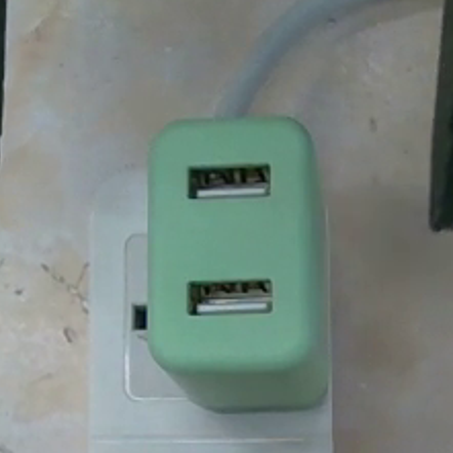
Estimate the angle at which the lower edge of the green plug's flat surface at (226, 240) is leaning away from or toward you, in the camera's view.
18 deg toward
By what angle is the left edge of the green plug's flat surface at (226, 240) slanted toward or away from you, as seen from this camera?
7 deg away
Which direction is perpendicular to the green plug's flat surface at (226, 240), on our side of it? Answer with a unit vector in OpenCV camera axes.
x=-0.12, y=-0.32, z=-0.94
